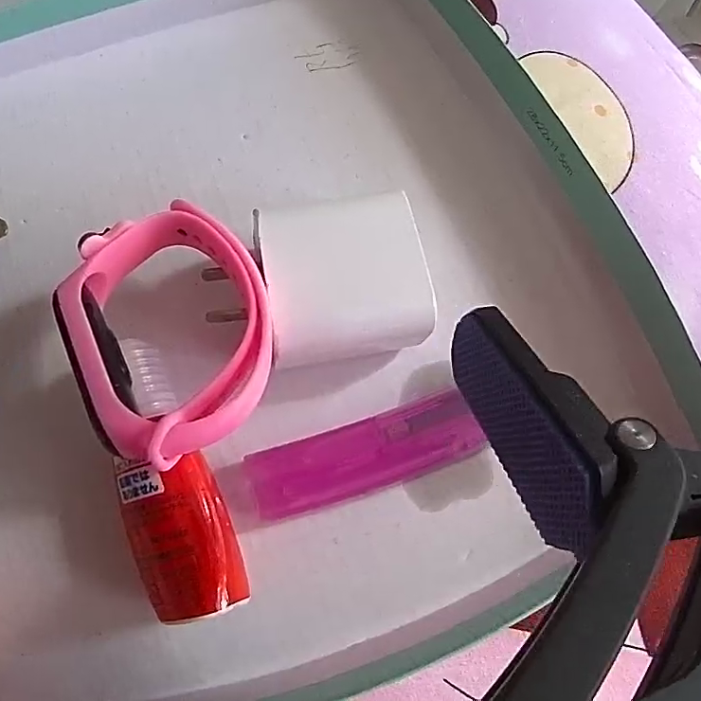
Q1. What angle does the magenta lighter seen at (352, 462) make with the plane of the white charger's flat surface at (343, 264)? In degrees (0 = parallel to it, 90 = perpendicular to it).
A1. 1 deg

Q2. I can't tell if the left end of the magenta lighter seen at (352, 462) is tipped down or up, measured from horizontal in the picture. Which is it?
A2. down

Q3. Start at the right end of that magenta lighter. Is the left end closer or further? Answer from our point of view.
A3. closer

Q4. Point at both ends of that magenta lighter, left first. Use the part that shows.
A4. (224, 500) and (476, 413)

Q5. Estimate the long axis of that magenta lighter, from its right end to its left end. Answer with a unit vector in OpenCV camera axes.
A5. x=-0.93, y=0.30, z=-0.21

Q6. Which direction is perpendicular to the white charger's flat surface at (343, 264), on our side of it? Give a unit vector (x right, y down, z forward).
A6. x=0.16, y=-0.23, z=-0.96

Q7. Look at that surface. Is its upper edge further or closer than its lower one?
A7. further

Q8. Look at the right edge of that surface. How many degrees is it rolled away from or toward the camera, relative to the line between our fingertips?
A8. toward by 4 deg

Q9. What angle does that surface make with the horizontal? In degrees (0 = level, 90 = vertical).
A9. 1 deg

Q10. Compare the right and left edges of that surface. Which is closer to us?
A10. left

